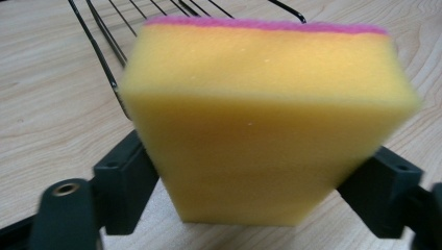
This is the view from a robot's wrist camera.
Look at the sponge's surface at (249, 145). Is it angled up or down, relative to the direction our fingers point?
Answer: down
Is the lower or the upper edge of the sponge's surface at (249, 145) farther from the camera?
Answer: lower
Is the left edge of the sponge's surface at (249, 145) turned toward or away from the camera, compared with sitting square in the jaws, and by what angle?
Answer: away by 2°
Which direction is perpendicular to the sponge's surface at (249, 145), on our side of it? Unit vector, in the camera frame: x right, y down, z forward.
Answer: [-0.03, 0.78, -0.62]
